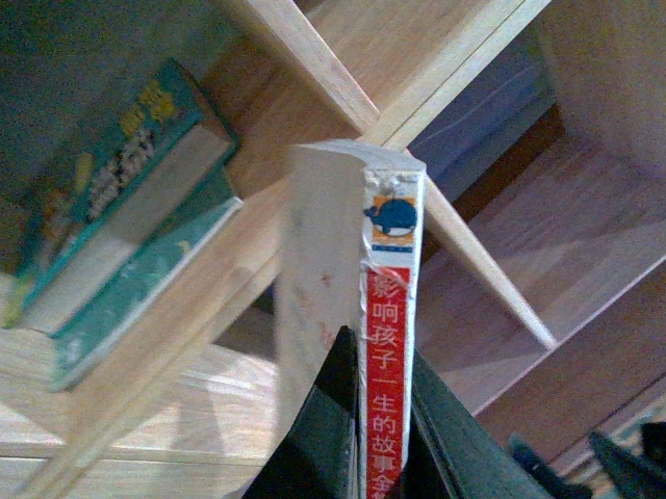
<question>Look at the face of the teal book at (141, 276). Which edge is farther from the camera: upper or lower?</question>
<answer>upper</answer>
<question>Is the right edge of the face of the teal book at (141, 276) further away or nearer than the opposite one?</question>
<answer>nearer</answer>
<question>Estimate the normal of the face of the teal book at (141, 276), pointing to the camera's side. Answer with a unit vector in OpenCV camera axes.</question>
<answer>x=-0.55, y=-0.43, z=-0.72</answer>
